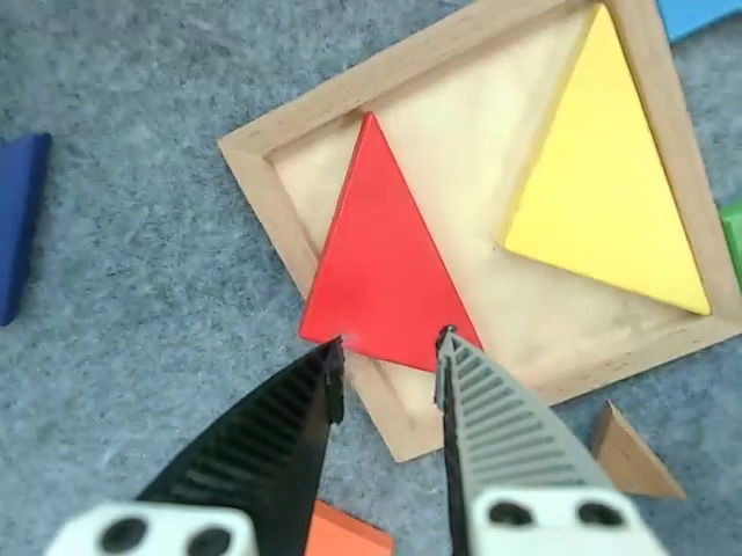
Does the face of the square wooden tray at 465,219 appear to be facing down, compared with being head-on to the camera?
yep

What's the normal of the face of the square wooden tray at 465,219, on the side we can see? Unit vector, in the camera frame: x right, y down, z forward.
[-0.03, 0.32, -0.95]

